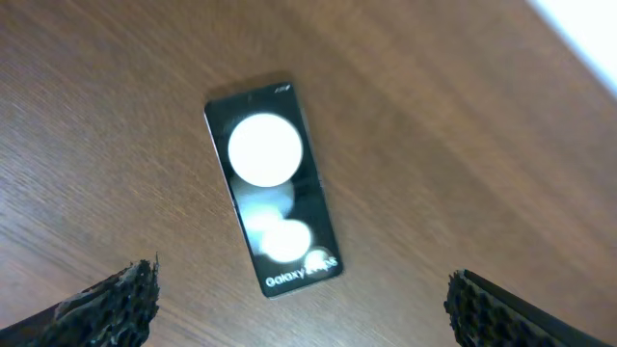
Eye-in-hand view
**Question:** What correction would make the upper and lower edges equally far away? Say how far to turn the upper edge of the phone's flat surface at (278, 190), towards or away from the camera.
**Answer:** Turn it away from the camera by 8°

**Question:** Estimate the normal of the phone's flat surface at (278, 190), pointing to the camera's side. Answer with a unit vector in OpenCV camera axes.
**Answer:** (0.13, 0.08, -0.99)

